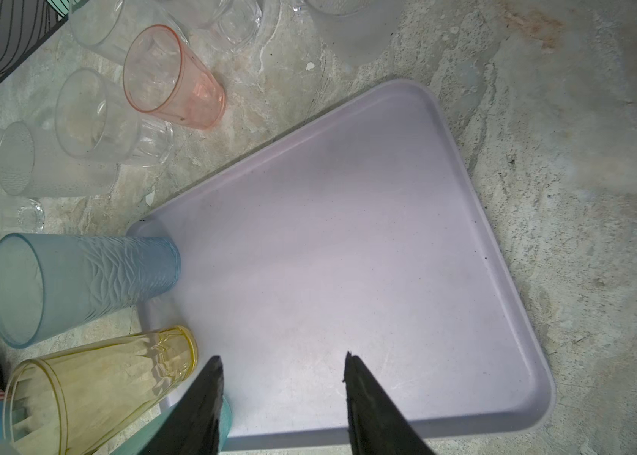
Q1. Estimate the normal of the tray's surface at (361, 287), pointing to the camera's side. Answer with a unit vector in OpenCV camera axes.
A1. x=-0.24, y=0.01, z=-0.97

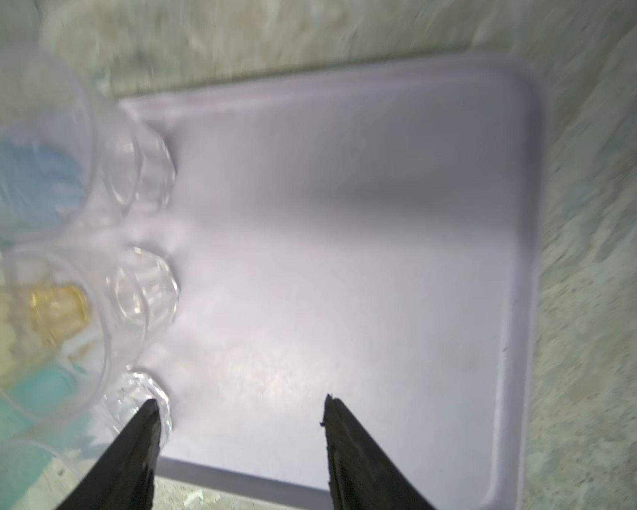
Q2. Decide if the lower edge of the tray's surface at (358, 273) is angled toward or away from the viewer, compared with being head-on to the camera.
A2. away

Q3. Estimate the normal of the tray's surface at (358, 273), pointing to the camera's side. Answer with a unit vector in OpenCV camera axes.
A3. x=0.01, y=0.11, z=-0.99

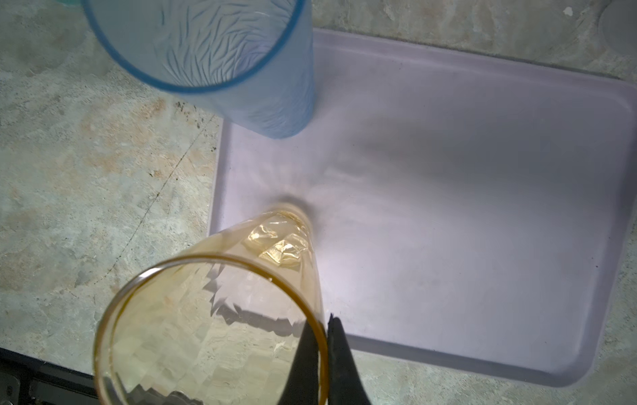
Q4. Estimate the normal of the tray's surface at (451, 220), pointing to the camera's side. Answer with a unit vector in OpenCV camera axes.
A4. x=-0.04, y=0.09, z=-1.00

